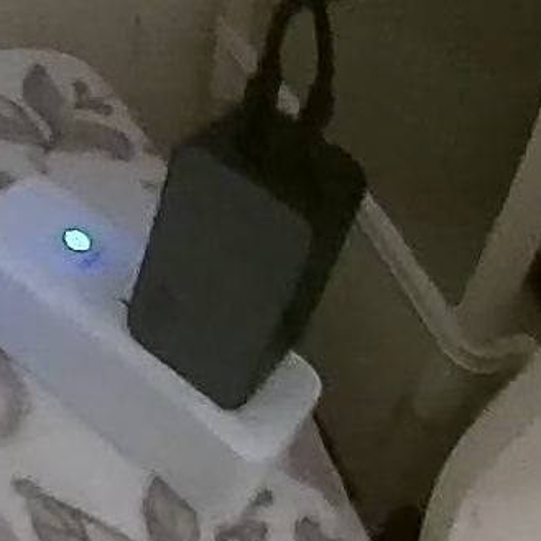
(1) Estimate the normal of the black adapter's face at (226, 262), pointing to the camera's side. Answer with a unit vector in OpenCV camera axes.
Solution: (-0.44, 0.42, -0.79)
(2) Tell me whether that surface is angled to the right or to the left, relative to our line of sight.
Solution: to the left
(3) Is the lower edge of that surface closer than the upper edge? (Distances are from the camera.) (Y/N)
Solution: N
